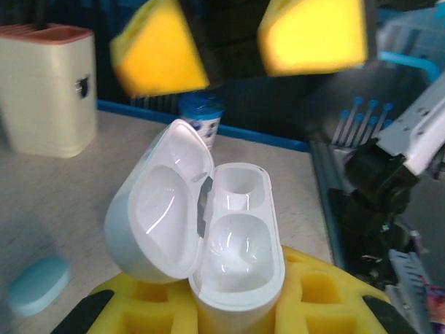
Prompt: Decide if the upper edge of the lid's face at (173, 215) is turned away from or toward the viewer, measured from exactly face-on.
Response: Away.

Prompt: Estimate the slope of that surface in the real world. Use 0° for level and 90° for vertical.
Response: 41 degrees.

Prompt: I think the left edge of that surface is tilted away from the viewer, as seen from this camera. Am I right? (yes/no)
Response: No.

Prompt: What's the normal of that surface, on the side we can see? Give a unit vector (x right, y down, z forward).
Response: x=0.76, y=-0.57, z=-0.32

